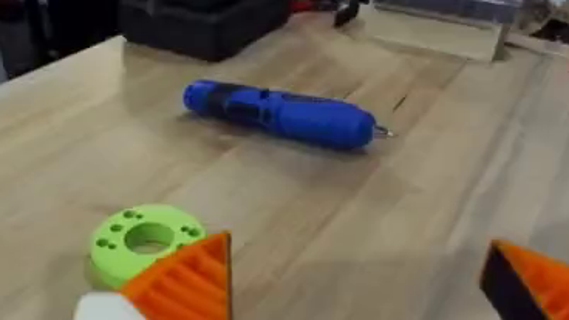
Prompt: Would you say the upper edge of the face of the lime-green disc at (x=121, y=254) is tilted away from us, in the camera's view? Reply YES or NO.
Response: YES

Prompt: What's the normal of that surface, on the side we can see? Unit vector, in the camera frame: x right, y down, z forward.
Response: (0.06, -0.85, -0.52)

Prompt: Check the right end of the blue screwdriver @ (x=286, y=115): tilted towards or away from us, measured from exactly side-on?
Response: Towards

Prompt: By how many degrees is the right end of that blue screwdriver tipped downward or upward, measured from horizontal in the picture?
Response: Down by 12 deg

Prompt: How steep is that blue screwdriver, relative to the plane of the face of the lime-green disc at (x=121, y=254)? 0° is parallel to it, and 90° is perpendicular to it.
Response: 1 deg

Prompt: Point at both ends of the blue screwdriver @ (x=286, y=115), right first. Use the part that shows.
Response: (x=391, y=137) and (x=184, y=93)

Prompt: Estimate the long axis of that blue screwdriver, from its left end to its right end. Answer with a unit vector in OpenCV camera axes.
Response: (0.92, 0.23, -0.30)

